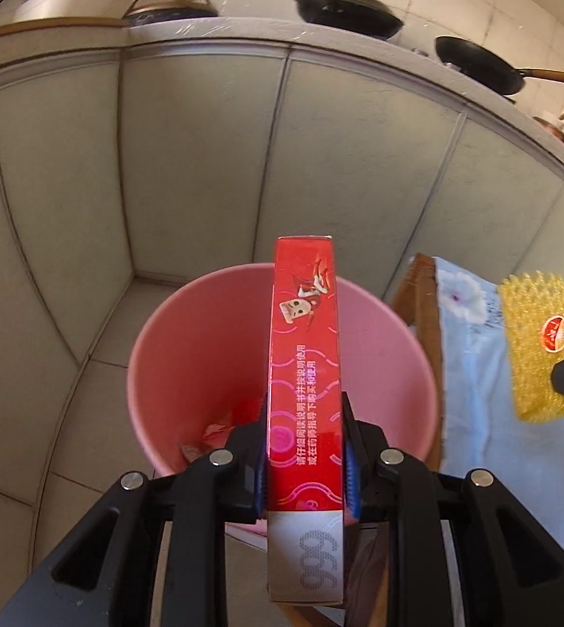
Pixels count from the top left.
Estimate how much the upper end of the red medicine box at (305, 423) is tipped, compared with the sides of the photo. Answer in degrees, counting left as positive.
0
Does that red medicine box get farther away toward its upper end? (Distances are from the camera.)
yep
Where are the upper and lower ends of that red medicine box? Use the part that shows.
(305, 235) and (306, 606)
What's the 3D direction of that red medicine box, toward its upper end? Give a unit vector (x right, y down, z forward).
[0.04, -0.87, 0.49]
